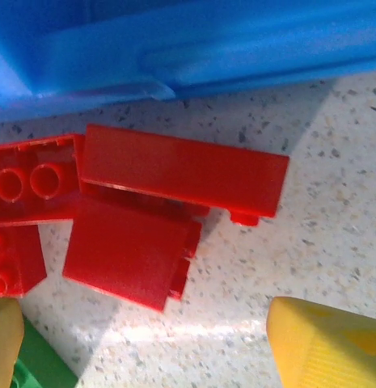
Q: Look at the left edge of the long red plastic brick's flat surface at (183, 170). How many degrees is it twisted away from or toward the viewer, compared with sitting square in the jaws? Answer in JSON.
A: {"direction": "away", "degrees": 12}
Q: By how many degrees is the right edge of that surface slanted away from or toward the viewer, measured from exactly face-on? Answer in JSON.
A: {"direction": "toward", "degrees": 5}
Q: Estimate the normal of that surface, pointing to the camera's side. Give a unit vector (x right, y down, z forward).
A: x=-0.07, y=0.12, z=-0.99
